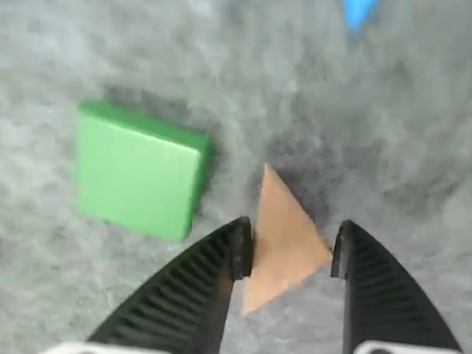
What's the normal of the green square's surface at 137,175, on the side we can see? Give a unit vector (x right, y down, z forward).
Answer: x=-0.23, y=0.49, z=-0.84
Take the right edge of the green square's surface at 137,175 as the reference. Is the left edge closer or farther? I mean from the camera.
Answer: farther
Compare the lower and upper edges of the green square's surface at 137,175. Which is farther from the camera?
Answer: lower
